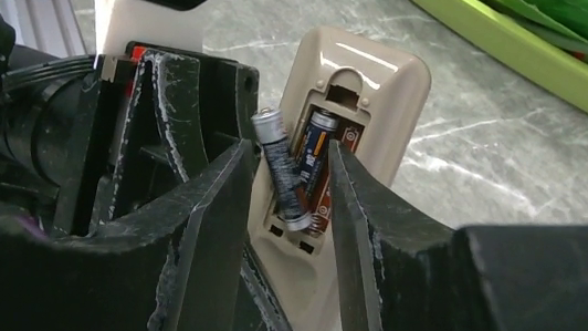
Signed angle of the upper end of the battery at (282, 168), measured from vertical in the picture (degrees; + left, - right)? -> 16
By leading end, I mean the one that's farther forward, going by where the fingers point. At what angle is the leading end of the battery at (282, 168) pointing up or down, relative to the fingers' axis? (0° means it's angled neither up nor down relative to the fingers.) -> Up by 40 degrees.
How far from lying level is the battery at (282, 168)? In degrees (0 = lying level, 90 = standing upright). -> 27 degrees.
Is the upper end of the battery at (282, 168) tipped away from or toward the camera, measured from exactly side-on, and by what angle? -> Toward the camera by 8 degrees.
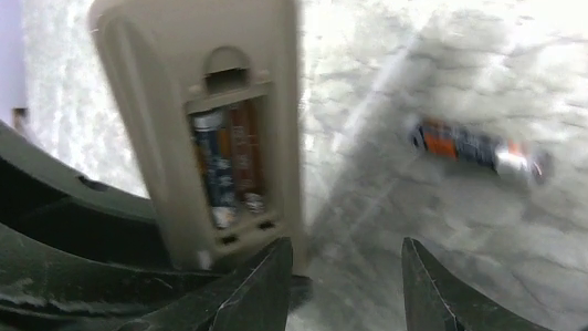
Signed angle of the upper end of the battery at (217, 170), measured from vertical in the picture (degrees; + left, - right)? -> 11
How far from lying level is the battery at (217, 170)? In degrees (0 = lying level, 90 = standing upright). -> 21 degrees.
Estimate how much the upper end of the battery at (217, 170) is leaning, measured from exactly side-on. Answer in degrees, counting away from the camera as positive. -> -40
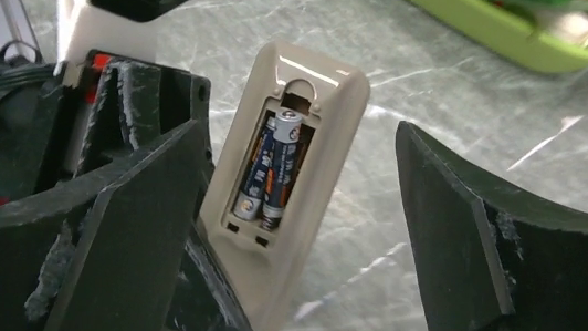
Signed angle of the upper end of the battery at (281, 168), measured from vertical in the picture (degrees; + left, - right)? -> -10
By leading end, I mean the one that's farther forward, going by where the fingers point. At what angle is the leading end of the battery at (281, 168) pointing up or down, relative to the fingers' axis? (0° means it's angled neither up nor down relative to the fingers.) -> Up by 45 degrees.
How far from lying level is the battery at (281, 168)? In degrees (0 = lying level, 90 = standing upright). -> 32 degrees.
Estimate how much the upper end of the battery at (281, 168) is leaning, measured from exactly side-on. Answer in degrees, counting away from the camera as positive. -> -17
